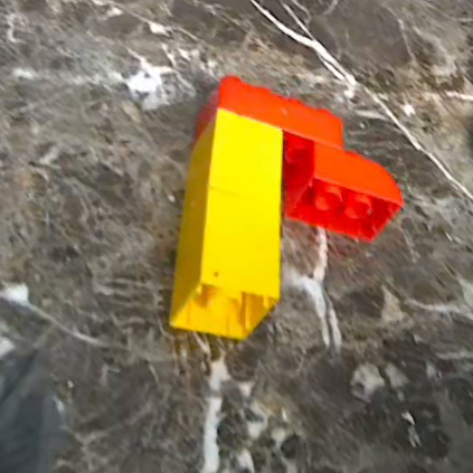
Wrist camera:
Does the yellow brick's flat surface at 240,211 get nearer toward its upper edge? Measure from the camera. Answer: No.
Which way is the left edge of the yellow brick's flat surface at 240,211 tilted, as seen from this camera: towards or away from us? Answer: Towards us.
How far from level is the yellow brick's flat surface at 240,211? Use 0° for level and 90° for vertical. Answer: 1 degree.
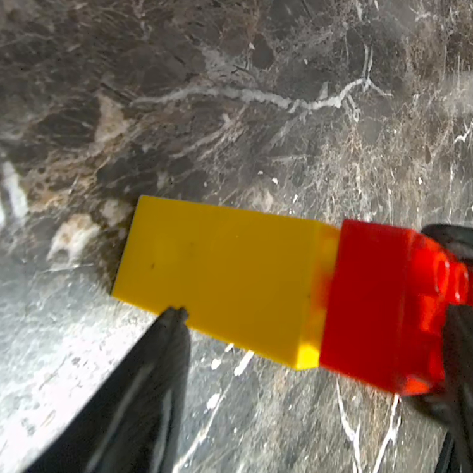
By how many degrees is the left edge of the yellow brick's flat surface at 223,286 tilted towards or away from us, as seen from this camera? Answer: Away from us by 44 degrees.
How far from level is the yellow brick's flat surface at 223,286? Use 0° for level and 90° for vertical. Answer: 89 degrees.
